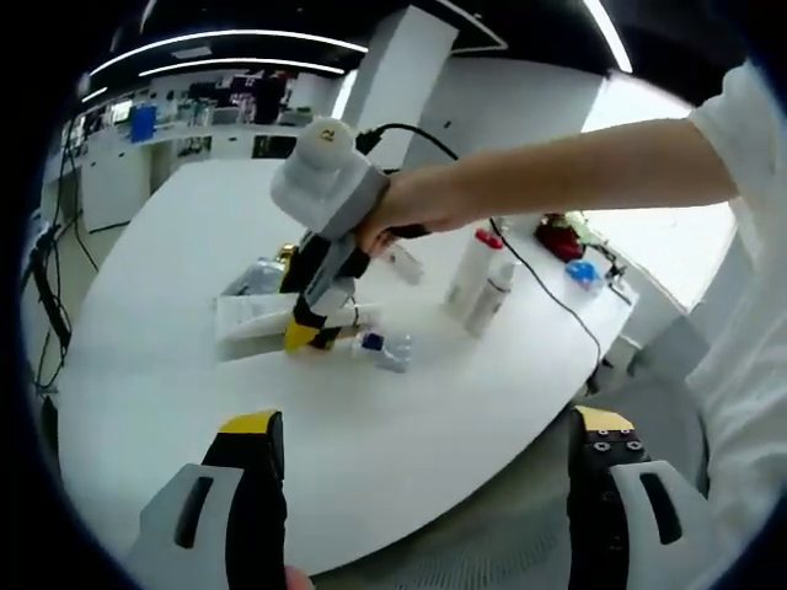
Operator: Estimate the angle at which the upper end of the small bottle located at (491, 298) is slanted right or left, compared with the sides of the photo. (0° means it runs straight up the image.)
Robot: 30 degrees right.
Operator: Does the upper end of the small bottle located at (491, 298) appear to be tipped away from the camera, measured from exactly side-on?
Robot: Nope.
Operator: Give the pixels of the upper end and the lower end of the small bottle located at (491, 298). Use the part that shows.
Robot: (511, 262) and (470, 333)
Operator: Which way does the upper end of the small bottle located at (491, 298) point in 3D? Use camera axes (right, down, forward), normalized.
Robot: [0.29, -0.80, -0.52]
